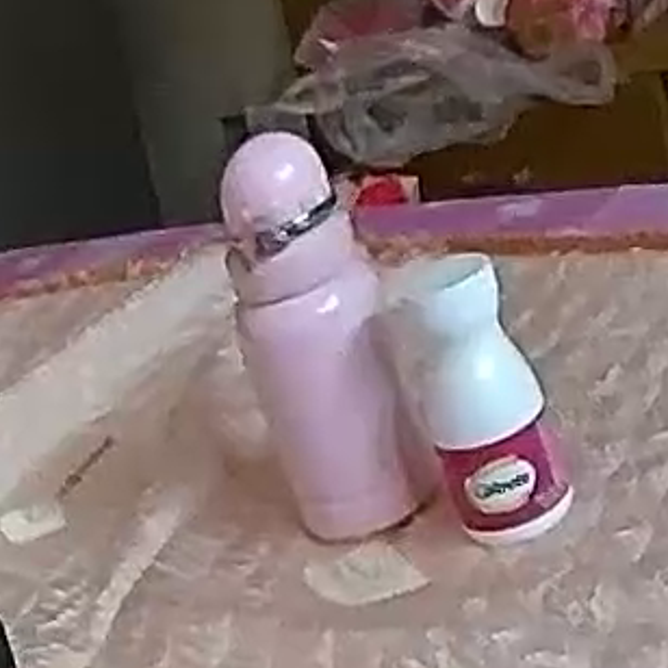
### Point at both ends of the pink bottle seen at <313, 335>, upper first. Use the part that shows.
<268, 132> and <371, 535>

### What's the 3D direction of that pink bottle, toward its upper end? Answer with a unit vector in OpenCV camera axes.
(-0.27, -0.94, -0.23)

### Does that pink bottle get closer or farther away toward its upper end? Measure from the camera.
closer

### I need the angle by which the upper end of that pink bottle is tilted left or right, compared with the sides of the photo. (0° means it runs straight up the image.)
14 degrees left

